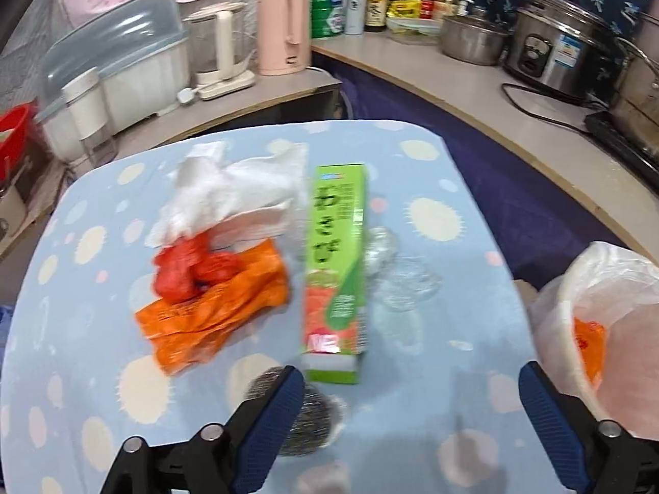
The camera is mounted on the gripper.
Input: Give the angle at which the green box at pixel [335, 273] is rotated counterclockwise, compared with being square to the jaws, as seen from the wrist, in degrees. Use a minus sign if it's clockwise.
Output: 3
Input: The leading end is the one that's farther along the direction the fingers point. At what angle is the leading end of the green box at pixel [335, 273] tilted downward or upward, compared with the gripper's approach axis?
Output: Up by 65°.
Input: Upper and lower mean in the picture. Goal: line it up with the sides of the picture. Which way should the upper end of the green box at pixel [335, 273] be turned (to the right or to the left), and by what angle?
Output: 0°.
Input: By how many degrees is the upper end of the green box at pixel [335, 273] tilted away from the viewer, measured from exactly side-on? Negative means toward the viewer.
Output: 13
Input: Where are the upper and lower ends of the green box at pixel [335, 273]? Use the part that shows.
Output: [338, 162] and [337, 384]
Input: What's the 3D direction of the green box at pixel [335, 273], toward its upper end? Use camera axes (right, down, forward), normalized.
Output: [0.02, -0.96, 0.28]
